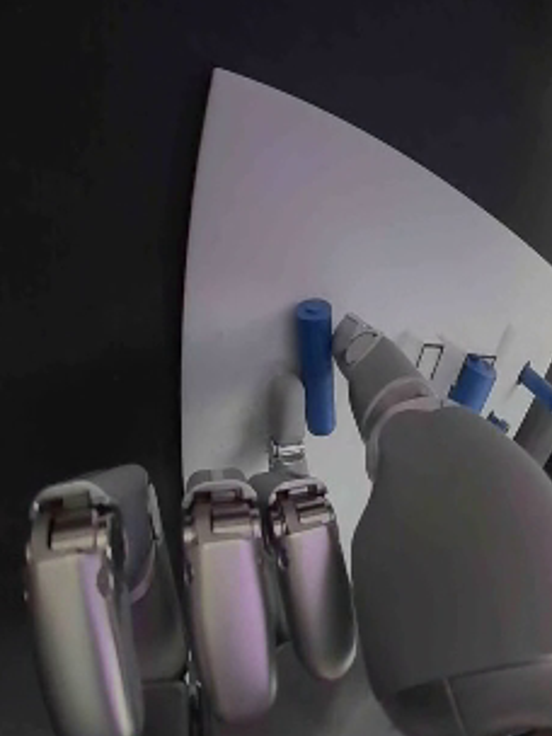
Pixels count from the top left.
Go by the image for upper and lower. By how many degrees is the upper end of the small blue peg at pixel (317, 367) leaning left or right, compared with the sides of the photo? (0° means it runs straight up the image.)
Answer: 6 degrees left
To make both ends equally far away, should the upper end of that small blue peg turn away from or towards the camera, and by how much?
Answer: Turn it 35 degrees away from the camera
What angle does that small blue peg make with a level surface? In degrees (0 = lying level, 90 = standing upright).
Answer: 1 degree
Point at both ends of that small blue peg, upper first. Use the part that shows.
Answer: (310, 299) and (324, 435)
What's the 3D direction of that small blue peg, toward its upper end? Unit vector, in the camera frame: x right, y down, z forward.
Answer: x=-0.18, y=-0.82, z=-0.54
